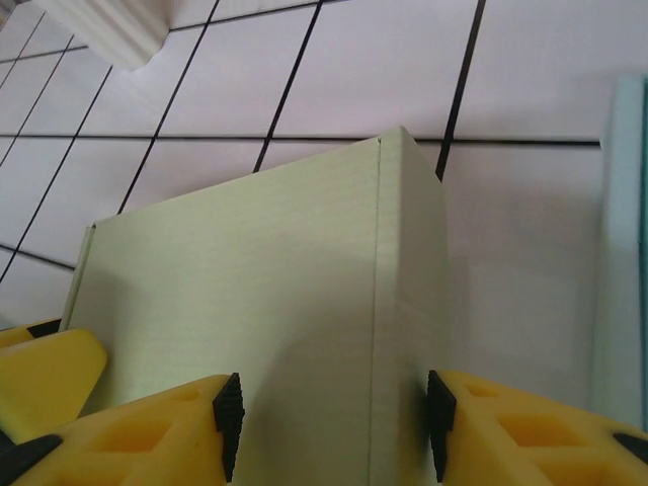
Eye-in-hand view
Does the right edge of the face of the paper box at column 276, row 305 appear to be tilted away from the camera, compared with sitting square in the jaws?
no

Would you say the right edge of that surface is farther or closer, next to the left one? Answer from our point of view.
closer

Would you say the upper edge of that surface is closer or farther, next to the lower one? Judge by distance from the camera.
farther

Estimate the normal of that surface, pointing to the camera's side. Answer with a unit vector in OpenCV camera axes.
x=-0.54, y=-0.31, z=-0.78

